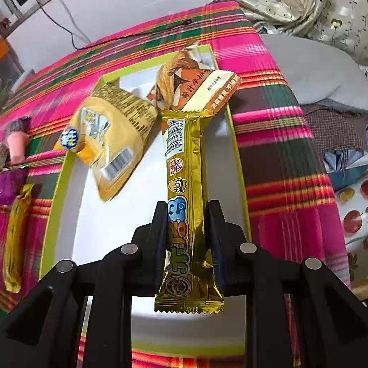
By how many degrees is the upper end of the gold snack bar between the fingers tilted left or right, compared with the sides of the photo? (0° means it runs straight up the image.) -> left by 2 degrees
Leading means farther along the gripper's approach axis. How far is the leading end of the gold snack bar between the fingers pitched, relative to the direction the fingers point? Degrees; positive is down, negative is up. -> -46
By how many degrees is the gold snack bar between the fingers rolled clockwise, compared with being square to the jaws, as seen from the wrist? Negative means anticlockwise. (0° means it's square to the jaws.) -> -3
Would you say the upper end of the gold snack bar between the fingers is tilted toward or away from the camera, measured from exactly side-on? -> away
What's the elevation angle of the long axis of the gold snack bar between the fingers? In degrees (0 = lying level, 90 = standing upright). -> 8 degrees
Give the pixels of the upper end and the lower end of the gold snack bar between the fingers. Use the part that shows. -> <182, 110> and <190, 314>
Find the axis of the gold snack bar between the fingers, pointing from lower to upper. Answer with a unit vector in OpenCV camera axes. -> x=-0.03, y=-0.94, z=0.35
